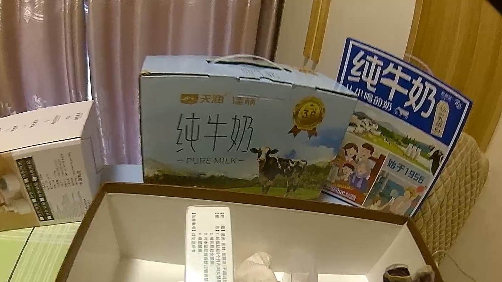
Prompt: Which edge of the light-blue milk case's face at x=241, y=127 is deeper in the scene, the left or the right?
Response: The right edge.

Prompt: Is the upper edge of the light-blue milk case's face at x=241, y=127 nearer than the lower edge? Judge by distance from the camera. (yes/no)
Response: Yes.

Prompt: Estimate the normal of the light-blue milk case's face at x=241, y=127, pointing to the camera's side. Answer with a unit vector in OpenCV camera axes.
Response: [0.30, 0.47, -0.83]

